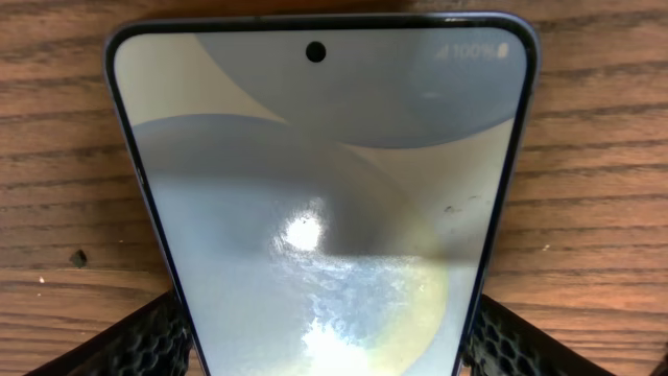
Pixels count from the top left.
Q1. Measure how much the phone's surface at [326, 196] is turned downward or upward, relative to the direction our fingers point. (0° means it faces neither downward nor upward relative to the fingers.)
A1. 0 degrees

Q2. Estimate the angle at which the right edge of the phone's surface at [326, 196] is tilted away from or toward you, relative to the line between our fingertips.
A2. 1 degree toward me

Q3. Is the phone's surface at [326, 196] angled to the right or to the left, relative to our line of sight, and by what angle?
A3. 3 degrees to the left

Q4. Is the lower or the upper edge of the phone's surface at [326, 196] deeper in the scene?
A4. the lower edge

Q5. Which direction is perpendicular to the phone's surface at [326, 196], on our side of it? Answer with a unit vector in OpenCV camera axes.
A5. [-0.03, 0.44, -0.90]

